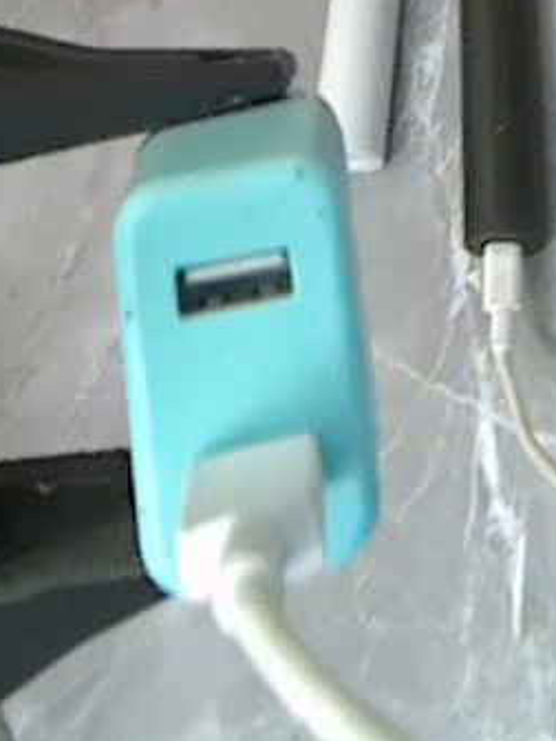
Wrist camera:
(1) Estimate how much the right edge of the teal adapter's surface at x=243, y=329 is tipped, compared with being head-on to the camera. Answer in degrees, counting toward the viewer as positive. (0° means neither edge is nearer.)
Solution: 3
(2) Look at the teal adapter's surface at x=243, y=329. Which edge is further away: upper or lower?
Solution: The lower edge.
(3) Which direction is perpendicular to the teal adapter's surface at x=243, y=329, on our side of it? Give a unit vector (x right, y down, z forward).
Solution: (-0.03, 0.30, -0.95)
